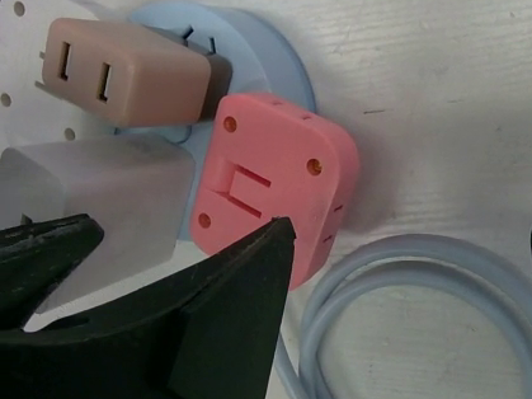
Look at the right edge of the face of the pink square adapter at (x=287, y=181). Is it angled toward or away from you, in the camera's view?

Toward

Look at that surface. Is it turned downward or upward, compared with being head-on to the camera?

Down

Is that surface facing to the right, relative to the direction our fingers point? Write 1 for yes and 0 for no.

0

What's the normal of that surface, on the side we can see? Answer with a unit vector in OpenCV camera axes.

(-0.58, 0.20, -0.79)

